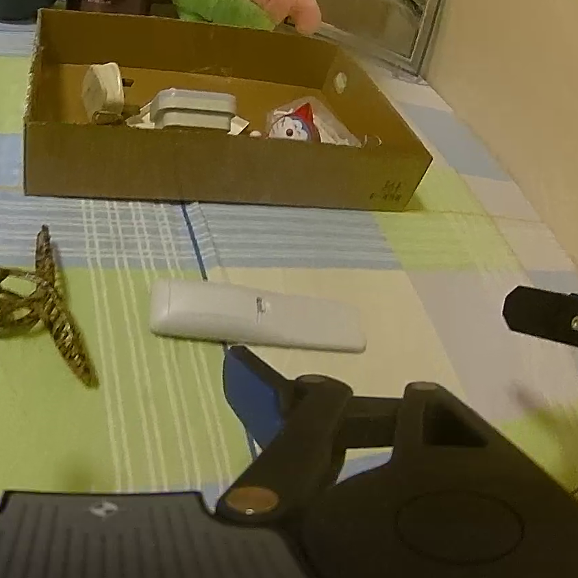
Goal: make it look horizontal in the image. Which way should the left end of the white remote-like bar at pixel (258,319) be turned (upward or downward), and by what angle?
Turn it 7 degrees down
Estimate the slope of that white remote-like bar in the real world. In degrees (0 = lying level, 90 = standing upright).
4 degrees
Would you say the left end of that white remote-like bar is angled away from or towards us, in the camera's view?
Towards
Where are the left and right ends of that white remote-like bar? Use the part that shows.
(148,303) and (367,332)
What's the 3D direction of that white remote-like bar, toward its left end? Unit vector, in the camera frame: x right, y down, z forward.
x=-0.89, y=-0.14, z=-0.44
